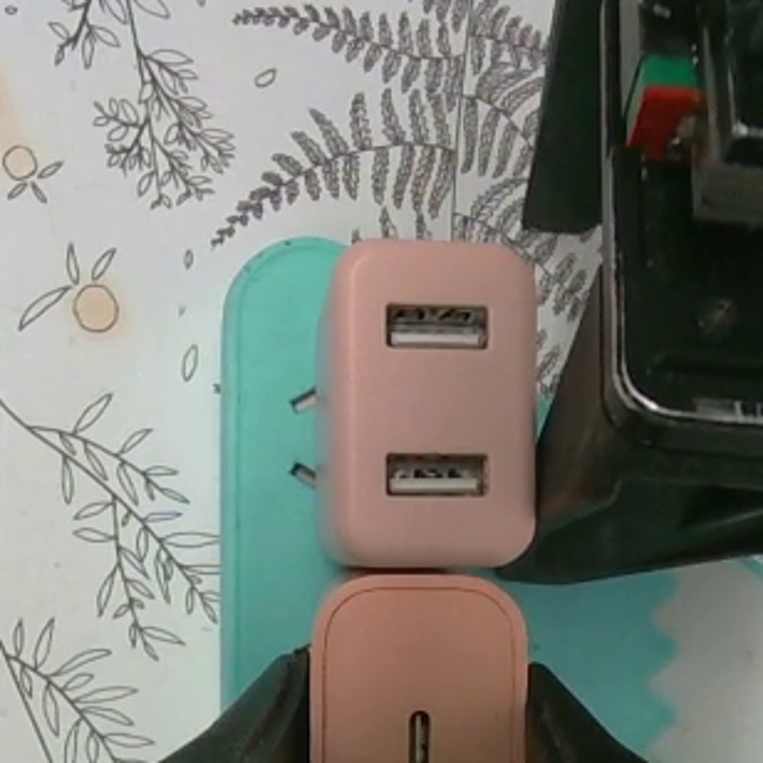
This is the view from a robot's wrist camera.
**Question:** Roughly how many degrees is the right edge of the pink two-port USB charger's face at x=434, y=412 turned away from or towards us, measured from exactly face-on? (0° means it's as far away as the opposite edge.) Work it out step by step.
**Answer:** Normal (right, down, forward): (0.14, -0.21, -0.97)
Result: Away from us by 11 degrees.

